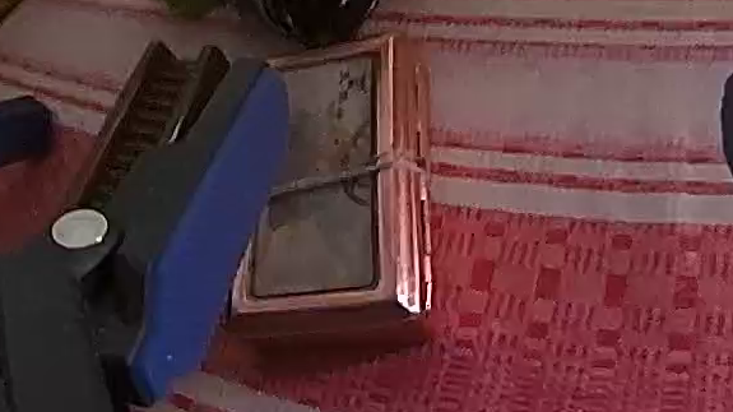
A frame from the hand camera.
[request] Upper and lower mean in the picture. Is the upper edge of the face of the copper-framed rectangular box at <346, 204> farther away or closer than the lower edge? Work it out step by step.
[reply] Normal (right, down, forward): x=-0.34, y=-0.46, z=-0.82
Result: Farther away
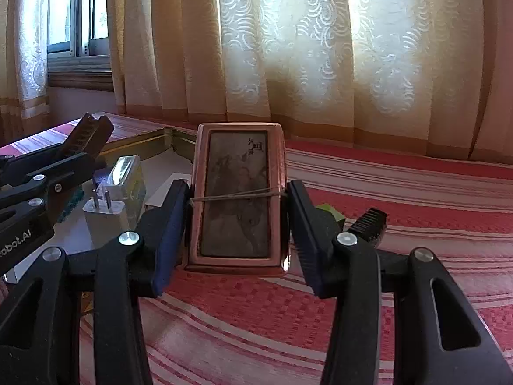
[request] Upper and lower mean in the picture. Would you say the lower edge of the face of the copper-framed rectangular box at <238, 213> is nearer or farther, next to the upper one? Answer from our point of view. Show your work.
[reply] Normal (right, down, forward): x=0.01, y=-0.37, z=-0.93
Result: Nearer
